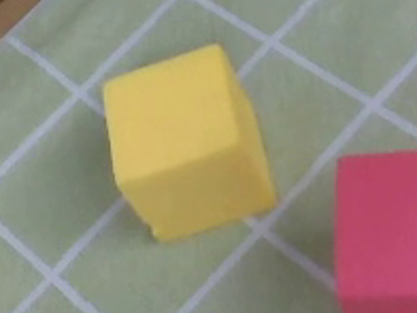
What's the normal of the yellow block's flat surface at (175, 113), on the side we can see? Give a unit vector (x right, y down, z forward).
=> (-0.29, -0.48, -0.83)
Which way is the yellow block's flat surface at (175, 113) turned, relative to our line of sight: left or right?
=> Left.
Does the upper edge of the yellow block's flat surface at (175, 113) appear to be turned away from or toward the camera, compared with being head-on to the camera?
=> Away from the camera.
